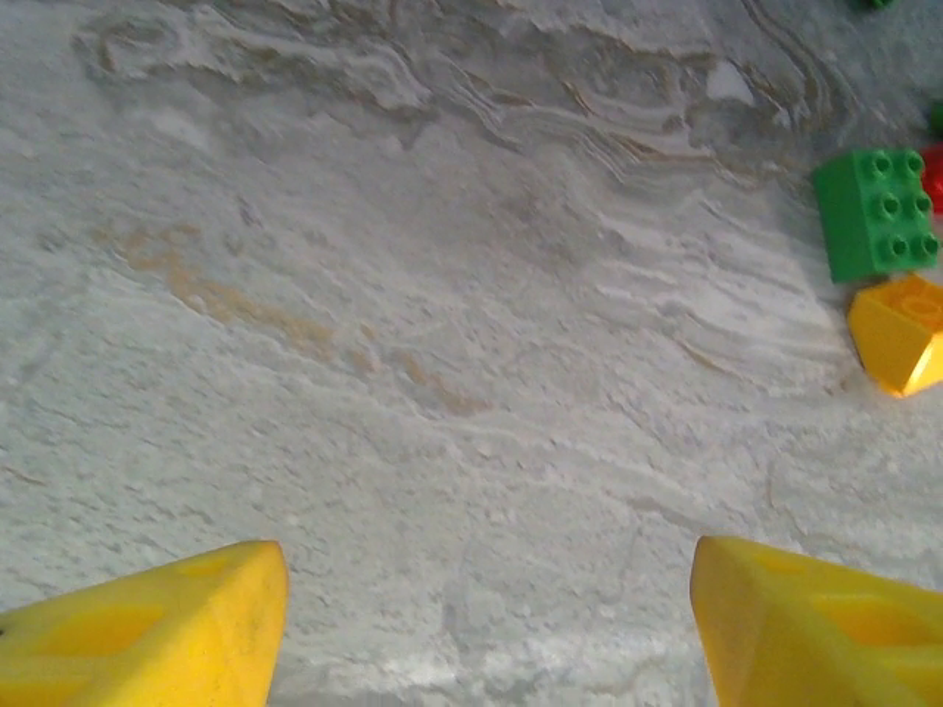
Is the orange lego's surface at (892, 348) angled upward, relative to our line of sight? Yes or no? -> No
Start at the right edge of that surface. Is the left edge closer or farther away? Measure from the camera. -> Farther away
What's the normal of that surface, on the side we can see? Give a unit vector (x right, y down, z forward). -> x=-0.92, y=0.26, z=-0.28
